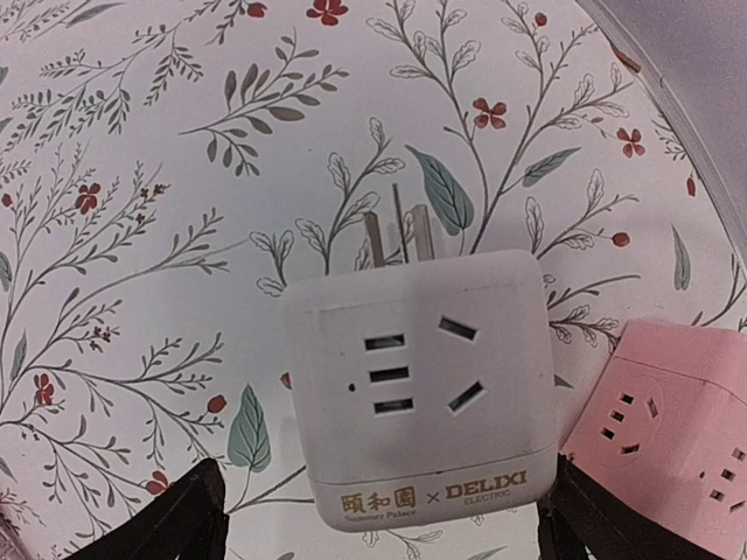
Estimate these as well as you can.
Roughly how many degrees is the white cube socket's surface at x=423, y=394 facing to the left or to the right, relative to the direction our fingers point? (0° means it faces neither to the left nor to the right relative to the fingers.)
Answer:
2 deg left
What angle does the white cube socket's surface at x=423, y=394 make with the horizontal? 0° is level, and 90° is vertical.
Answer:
2 deg
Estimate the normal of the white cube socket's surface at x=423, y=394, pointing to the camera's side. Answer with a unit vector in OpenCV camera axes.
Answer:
[-0.05, -0.05, -1.00]
